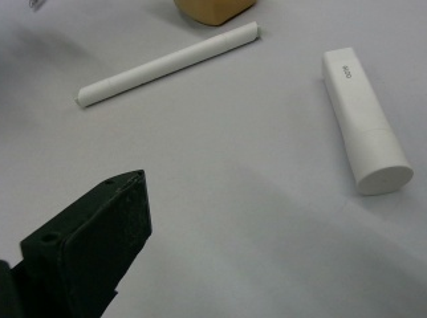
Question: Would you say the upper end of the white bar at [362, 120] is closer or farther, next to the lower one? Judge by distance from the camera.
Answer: Farther

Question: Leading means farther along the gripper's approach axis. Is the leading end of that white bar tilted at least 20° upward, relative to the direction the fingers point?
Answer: Yes

